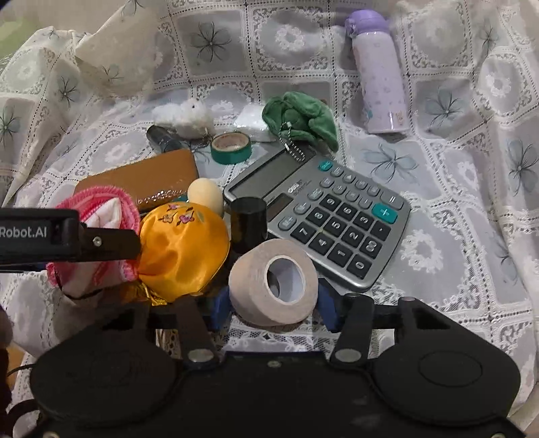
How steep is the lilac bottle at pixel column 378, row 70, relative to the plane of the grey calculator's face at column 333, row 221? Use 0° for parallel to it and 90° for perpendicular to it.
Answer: 55°
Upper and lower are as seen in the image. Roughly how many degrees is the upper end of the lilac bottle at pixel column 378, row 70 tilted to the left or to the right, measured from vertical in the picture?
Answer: 13° left
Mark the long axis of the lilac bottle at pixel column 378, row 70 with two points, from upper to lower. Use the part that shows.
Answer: column 361, row 10 and column 389, row 132
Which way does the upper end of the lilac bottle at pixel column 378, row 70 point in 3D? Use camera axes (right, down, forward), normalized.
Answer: (-0.19, -0.93, -0.30)
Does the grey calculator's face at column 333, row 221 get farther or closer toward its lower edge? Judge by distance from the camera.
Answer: closer
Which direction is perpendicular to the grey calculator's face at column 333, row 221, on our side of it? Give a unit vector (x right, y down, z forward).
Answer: (0.01, -0.63, -0.78)
